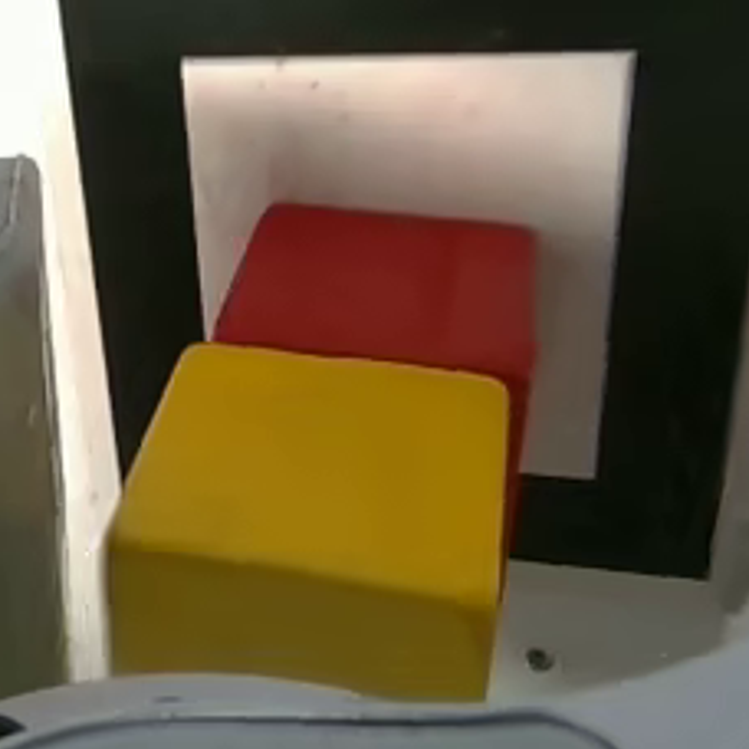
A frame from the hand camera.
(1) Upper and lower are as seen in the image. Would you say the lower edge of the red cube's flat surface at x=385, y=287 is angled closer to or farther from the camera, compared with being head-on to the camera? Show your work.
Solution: Normal (right, down, forward): [0.08, -0.82, -0.57]
Result: Closer.
